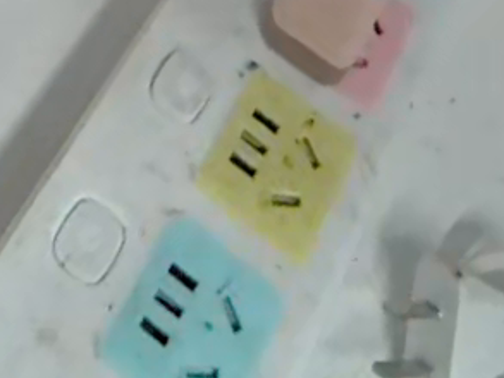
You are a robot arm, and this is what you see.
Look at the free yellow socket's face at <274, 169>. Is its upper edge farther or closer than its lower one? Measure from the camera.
Farther.
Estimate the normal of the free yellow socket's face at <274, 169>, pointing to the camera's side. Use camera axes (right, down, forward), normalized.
[0.24, -0.33, -0.91]
